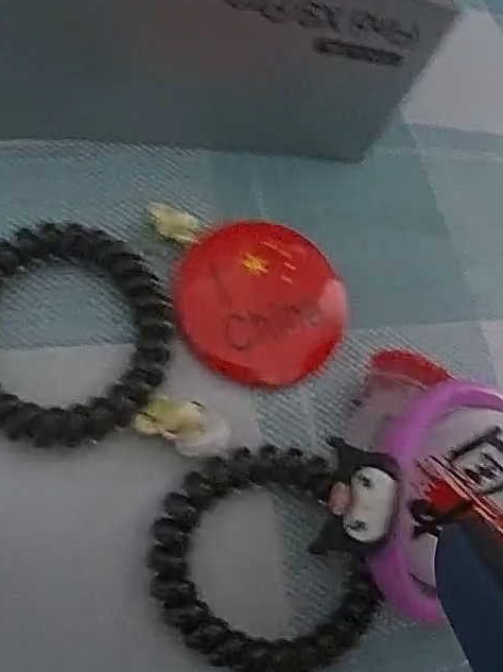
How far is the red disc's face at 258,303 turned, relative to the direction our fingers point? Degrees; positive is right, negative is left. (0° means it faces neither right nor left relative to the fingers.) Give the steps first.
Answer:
Normal (right, down, forward): x=0.28, y=-0.32, z=-0.91
Fingers: x=-0.09, y=-0.24, z=0.97
Result: 13
